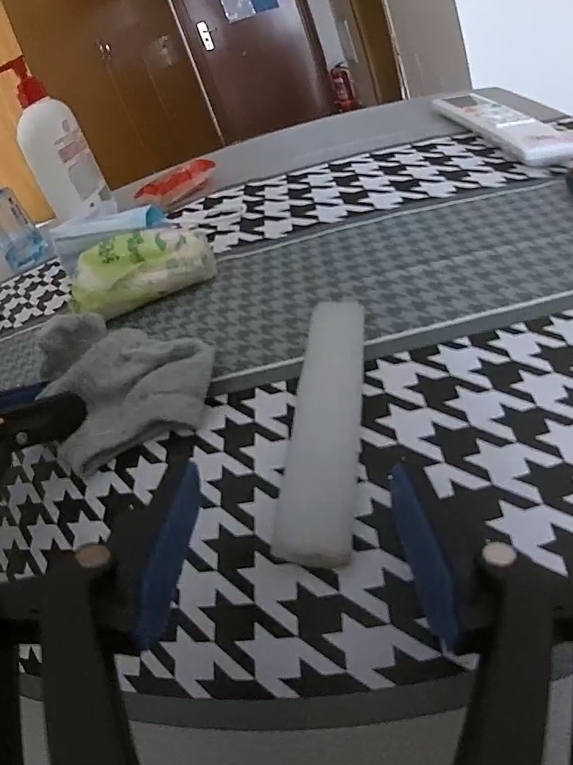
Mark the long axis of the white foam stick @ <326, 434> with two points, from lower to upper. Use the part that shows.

<305, 566> and <344, 301>

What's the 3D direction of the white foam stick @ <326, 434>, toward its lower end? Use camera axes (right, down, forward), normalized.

(-0.17, 0.75, -0.63)

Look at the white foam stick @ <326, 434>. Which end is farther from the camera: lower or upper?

the upper end

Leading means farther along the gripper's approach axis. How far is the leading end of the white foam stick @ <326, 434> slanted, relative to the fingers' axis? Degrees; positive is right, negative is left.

11

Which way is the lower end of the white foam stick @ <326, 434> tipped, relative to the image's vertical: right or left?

left

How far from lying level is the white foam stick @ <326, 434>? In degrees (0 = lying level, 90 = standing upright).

1 deg

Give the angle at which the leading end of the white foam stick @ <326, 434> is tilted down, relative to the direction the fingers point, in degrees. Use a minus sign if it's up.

-31

